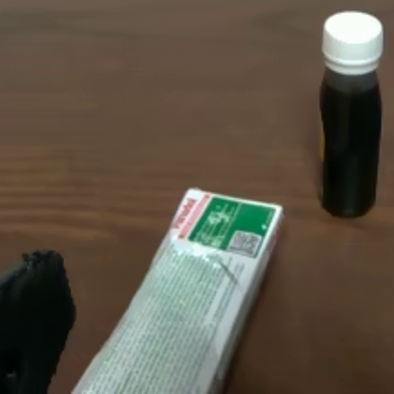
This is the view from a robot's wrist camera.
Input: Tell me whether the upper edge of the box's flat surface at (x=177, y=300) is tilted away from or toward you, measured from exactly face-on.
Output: away
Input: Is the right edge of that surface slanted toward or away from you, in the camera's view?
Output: toward
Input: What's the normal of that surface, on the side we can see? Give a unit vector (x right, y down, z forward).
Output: (-0.09, -0.72, -0.69)
